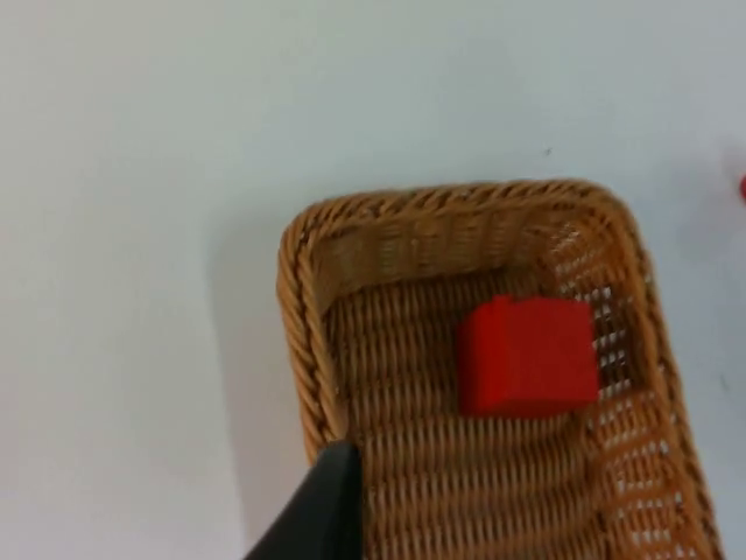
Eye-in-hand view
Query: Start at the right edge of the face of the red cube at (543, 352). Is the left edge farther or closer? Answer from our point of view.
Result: Closer
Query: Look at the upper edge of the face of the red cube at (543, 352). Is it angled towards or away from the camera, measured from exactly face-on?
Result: Away
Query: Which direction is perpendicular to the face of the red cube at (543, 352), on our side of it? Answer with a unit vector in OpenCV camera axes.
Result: [0.27, -0.29, -0.92]
